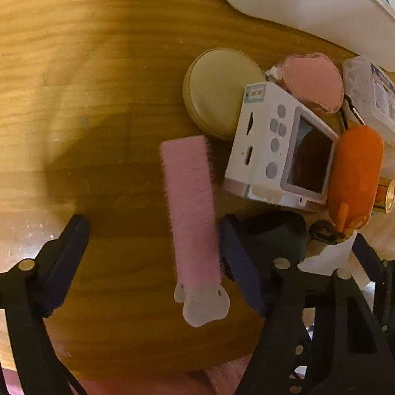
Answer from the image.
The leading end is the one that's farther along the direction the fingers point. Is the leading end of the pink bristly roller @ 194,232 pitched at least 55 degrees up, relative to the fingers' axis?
Yes
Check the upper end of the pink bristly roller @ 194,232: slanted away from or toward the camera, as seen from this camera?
Toward
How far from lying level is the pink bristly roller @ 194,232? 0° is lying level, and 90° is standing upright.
9 degrees
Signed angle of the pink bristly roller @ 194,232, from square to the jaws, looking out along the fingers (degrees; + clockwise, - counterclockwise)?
-8
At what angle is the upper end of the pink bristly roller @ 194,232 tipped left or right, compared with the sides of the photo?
6 degrees left
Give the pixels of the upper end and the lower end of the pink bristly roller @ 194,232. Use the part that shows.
181,138 and 203,326
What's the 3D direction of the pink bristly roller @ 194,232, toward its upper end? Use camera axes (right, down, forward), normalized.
x=-0.13, y=-0.99, z=-0.07
